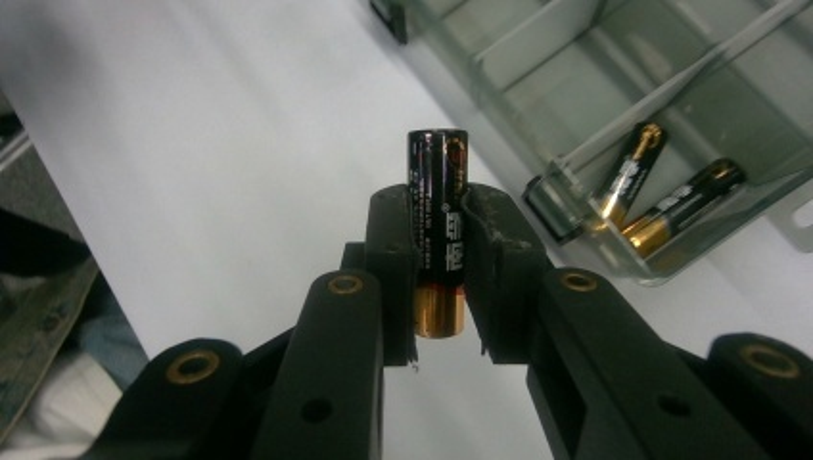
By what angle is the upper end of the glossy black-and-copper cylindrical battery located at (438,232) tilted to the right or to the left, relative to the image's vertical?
1° to the left
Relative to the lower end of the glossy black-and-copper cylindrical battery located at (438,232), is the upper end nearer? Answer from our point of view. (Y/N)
Y
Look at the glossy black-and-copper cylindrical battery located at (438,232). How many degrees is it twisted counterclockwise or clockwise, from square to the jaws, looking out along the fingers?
2° counterclockwise
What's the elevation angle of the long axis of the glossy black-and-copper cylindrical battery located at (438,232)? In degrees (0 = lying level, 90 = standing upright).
18°
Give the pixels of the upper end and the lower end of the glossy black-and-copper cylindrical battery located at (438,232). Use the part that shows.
(436,129) and (439,336)
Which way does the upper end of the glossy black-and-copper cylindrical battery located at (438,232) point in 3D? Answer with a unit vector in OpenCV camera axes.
(-0.02, -0.99, -0.17)
